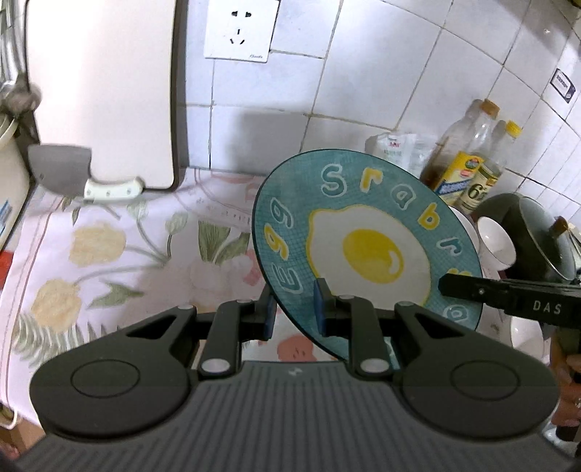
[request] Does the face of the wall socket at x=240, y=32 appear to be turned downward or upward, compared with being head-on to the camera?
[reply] downward
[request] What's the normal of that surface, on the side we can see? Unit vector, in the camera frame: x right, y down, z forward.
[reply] x=0.09, y=0.80, z=-0.59
